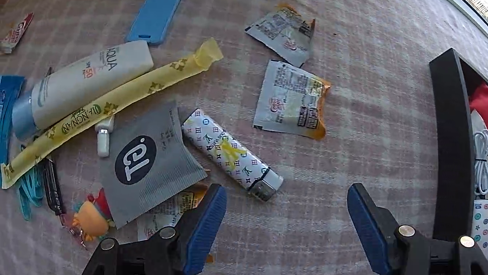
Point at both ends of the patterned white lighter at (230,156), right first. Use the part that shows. (274,195) and (188,115)
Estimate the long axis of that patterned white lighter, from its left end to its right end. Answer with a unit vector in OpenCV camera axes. x=0.73, y=0.68, z=-0.06
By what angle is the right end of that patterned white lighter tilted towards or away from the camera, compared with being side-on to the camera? Towards the camera by 3°.
